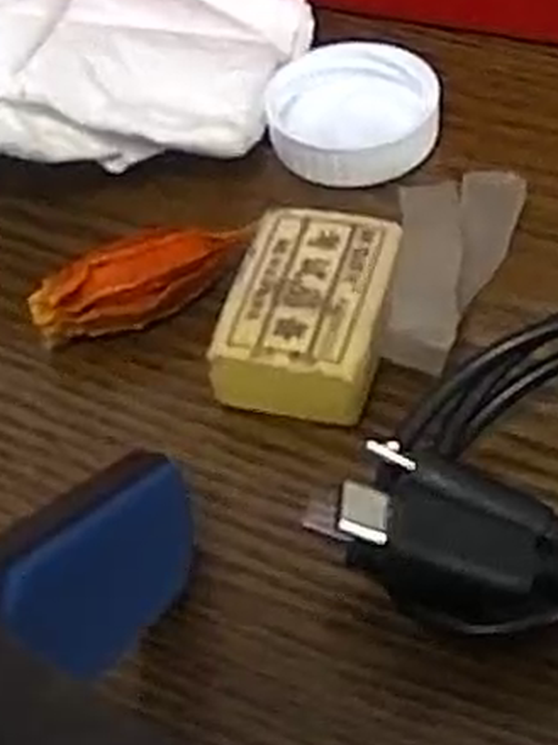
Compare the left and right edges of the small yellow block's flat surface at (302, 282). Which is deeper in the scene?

left

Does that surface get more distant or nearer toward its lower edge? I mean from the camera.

nearer

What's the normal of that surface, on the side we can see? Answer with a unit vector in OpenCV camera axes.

[-0.12, -0.65, -0.75]

